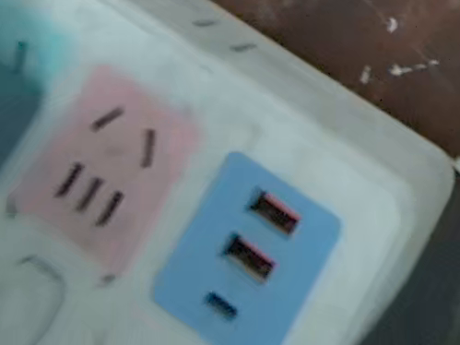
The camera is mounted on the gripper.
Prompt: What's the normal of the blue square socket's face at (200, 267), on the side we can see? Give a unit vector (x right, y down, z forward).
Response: [-0.57, 0.19, -0.80]

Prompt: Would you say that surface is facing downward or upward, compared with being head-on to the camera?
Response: Downward.

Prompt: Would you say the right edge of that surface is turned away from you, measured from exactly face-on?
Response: No.

